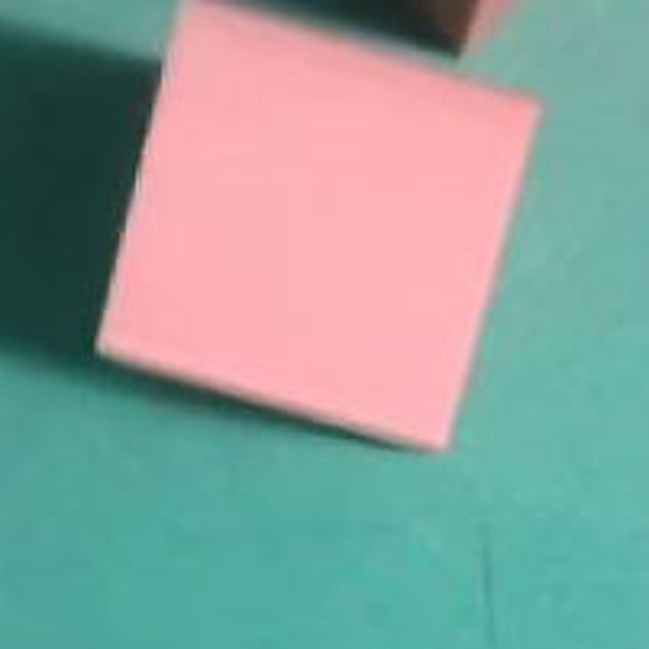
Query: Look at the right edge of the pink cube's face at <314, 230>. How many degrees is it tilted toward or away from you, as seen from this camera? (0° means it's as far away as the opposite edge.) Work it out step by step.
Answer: Normal (right, down, forward): [-0.02, -0.12, -0.99]
Result: 1 degree toward
